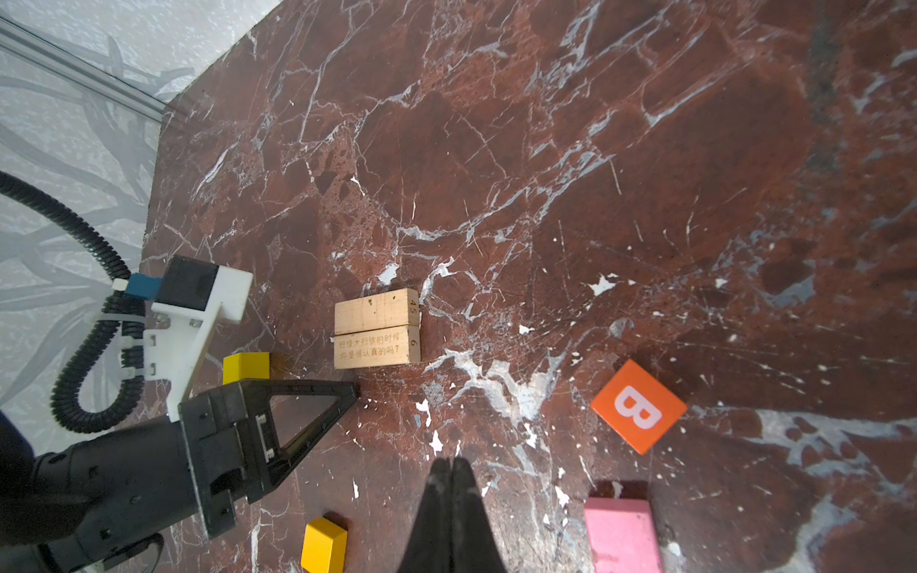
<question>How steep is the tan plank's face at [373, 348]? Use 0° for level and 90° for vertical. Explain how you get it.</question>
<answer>Normal (right, down, forward): (-0.48, -0.17, -0.86)
Up: (-0.47, -0.16, -0.87)
Result: 1 deg</answer>
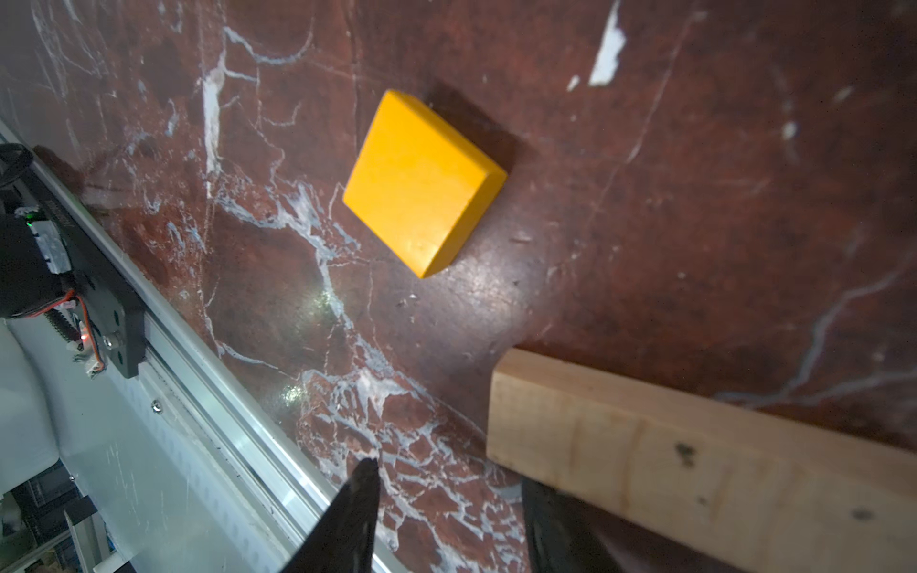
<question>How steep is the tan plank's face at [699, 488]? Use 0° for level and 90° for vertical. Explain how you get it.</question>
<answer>Normal (right, down, forward): (-0.43, 0.18, -0.89)
Up: (-0.44, 0.25, -0.86)
Result: 4 deg</answer>
